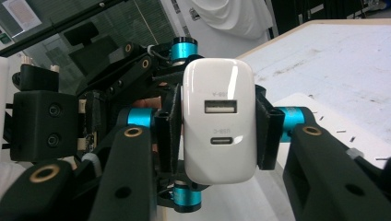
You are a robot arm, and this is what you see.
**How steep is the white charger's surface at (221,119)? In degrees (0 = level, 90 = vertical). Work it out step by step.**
Normal (right, down, forward): [0.09, -0.06, -0.99]
Up: [-0.39, -0.80, -0.46]
Result: 62°

